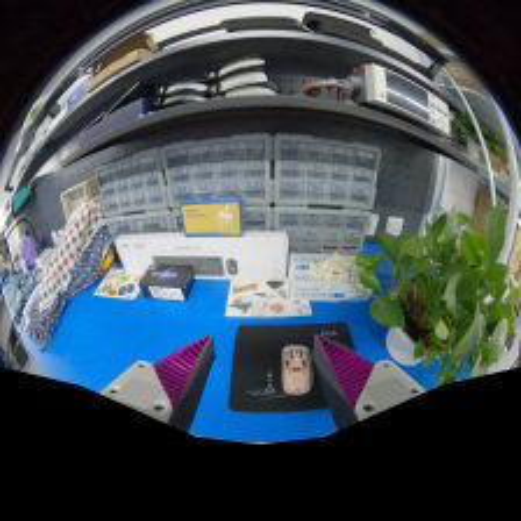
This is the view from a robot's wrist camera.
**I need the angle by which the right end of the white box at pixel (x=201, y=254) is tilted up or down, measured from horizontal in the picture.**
down by 4°

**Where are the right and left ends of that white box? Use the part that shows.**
(x=287, y=260) and (x=116, y=249)

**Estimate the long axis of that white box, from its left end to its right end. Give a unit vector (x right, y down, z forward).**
x=1.00, y=0.07, z=-0.02

